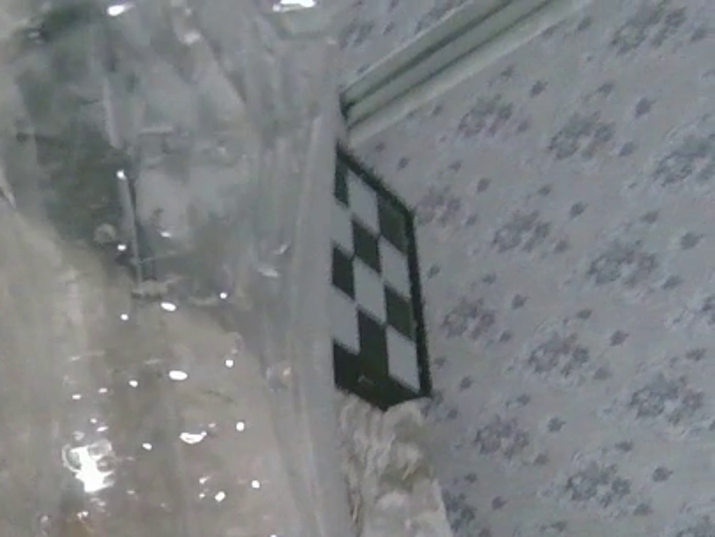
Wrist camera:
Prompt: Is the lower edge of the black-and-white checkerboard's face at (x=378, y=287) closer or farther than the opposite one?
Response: closer

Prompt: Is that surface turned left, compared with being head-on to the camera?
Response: no

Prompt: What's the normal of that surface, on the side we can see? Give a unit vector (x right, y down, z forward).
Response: (0.83, -0.36, -0.43)

